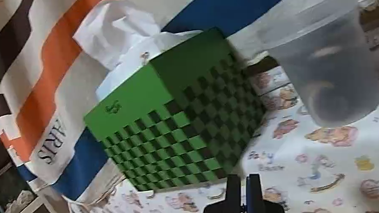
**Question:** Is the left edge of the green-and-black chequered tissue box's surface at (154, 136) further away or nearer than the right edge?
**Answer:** Further away

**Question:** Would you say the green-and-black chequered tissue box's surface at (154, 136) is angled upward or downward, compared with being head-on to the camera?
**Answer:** Down

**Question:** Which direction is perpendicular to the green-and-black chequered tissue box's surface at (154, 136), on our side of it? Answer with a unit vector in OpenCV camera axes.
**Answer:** (-0.49, 0.49, -0.72)

